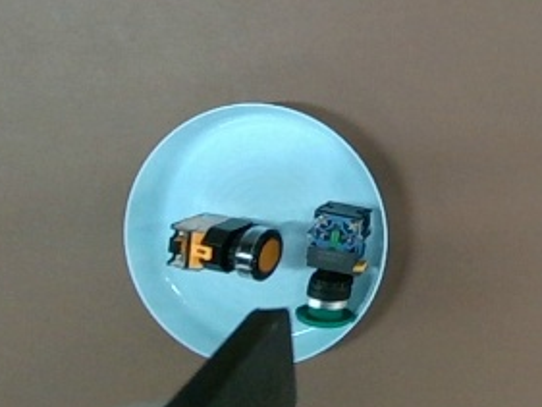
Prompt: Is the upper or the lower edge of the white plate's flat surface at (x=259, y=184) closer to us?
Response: upper

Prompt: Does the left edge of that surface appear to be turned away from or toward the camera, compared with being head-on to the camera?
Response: away

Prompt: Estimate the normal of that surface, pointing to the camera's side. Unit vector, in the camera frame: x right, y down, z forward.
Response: [-0.40, 0.21, -0.89]

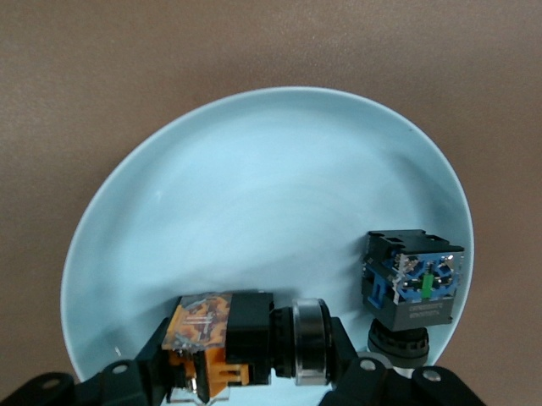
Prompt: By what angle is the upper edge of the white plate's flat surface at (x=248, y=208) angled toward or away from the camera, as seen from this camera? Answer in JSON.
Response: {"direction": "toward", "degrees": 17}

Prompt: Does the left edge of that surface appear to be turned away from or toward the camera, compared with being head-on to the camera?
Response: toward

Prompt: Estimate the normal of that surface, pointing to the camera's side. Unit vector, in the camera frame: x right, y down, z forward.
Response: [0.22, 0.28, -0.94]

